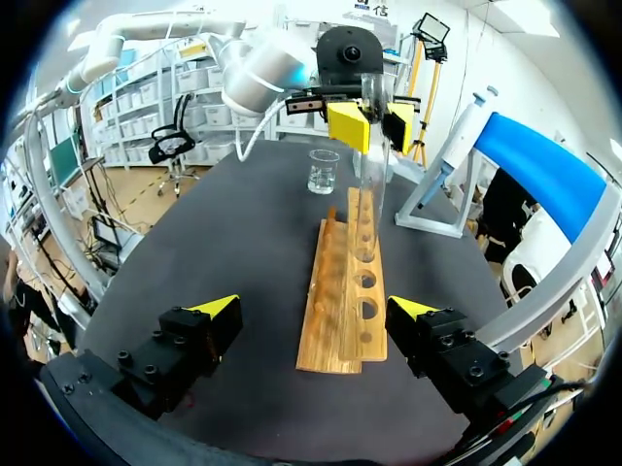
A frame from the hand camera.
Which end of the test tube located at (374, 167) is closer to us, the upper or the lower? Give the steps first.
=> Ends: lower (363, 262); upper (377, 73)
Axis, upper to lower (right, down, forward): x=0.07, y=0.77, z=0.64
Result: upper
